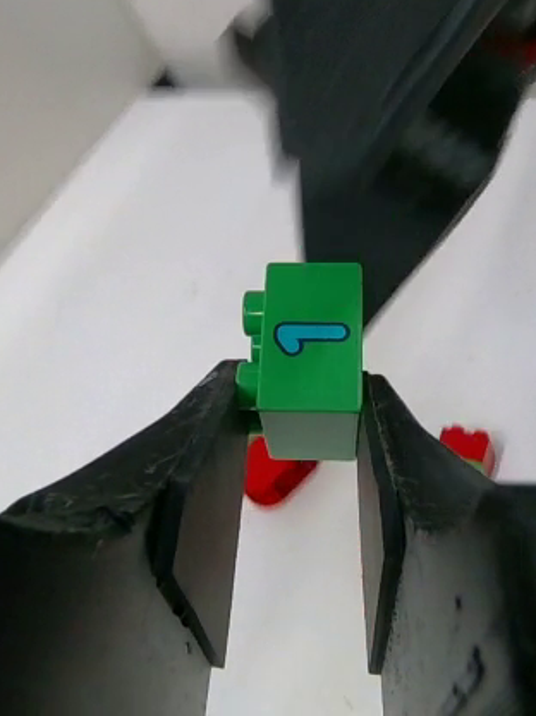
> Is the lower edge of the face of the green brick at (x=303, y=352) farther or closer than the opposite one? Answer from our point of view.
closer
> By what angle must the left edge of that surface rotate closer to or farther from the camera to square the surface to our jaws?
turn it 2 deg closer to the camera
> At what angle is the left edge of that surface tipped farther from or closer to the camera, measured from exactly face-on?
5 deg farther from the camera
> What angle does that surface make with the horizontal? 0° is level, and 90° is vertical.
21 deg
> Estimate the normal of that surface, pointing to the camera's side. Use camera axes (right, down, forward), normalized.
x=-0.13, y=-0.33, z=-0.94
